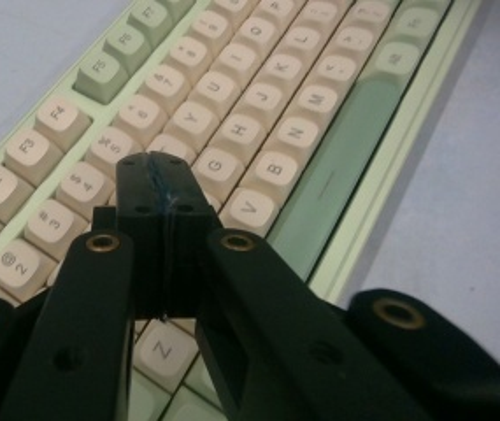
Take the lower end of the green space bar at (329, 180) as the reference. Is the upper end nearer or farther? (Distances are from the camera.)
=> Farther
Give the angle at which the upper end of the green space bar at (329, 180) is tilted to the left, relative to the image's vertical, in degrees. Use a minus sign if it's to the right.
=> -28
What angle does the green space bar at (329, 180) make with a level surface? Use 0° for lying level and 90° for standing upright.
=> 0 deg
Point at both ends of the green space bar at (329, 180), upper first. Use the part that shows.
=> (383, 80) and (281, 267)
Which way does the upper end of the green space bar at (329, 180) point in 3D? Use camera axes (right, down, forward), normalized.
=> x=0.45, y=-0.76, z=0.47
